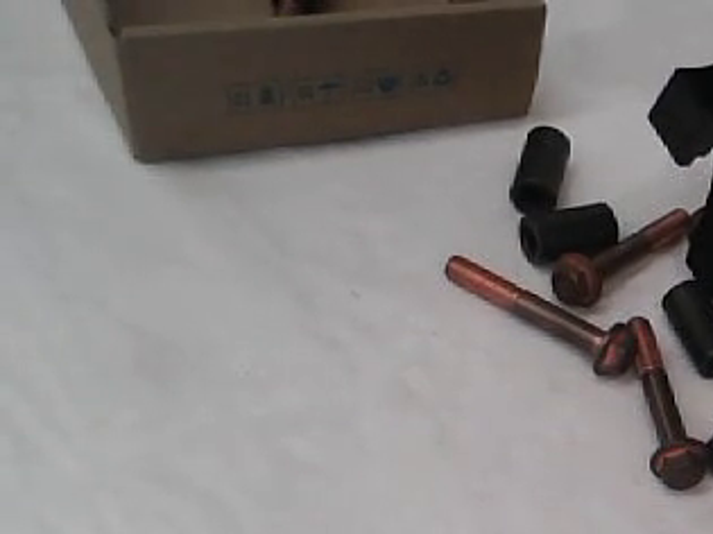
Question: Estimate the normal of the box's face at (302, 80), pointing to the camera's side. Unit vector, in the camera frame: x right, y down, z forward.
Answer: x=0.33, y=0.69, z=-0.64

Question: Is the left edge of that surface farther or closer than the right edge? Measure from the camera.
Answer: closer

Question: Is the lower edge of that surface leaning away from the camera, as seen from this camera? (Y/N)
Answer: Y

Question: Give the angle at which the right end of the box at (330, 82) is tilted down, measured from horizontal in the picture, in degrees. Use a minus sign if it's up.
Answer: -4

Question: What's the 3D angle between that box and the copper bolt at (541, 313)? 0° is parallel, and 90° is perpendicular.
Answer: 59°

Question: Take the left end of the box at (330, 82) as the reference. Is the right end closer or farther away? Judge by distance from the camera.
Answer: farther away

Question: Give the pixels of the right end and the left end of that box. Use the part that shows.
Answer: (549, 69) and (87, 97)

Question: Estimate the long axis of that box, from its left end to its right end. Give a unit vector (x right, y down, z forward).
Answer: x=0.94, y=-0.18, z=0.29

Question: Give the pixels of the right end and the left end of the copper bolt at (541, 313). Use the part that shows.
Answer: (632, 361) and (447, 262)

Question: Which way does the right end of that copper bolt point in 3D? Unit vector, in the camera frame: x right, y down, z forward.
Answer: x=0.78, y=0.42, z=-0.46

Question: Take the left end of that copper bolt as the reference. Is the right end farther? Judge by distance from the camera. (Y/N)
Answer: N

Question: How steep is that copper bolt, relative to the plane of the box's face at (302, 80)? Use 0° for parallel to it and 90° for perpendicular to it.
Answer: 58°

